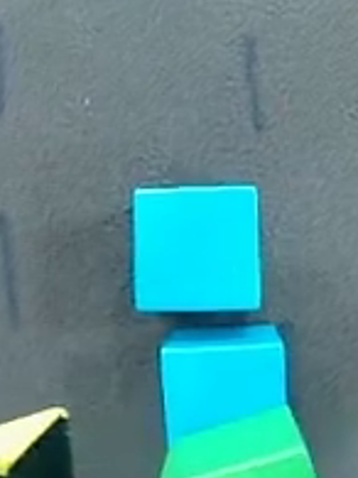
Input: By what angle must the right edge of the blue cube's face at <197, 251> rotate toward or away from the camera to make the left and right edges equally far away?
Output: turn it away from the camera by 2°
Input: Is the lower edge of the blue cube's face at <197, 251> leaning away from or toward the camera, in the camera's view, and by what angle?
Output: toward the camera by 1°
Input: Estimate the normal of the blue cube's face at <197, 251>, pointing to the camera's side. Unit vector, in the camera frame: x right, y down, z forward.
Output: [-0.08, -0.05, -1.00]
